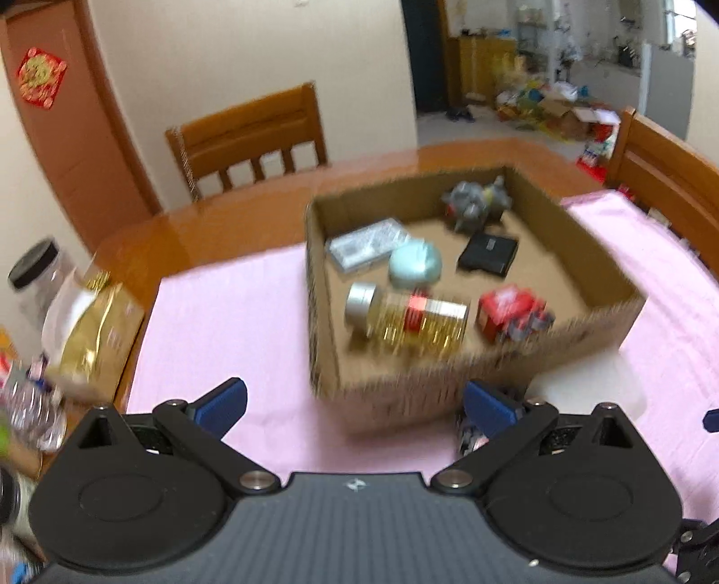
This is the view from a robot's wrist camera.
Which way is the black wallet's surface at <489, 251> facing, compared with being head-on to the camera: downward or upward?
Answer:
Upward
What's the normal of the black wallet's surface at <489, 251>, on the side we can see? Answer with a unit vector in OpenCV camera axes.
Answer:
x=-0.18, y=-0.73, z=-0.66
